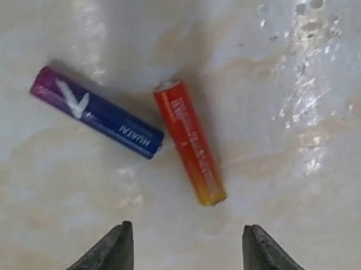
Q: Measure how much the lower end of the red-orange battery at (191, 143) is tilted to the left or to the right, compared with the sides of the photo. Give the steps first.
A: Ends: lower (216, 204); upper (165, 82)
Result: 23 degrees right
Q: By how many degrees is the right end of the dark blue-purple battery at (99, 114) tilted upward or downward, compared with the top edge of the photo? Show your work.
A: Ends: right (159, 147); left (35, 78)
Result: 29 degrees down
